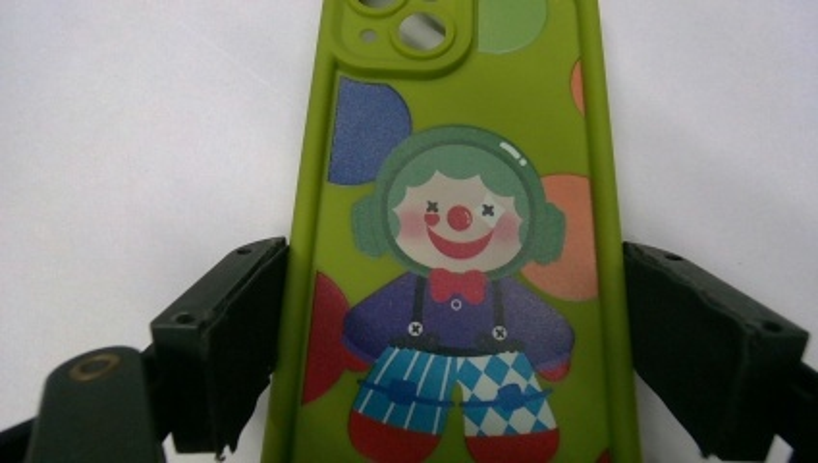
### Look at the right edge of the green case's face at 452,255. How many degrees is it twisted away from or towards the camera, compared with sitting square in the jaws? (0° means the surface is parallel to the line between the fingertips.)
0°.

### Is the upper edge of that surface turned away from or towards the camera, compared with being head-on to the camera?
Away from the camera.

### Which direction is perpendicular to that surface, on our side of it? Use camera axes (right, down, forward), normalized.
(0.00, -0.29, -0.96)

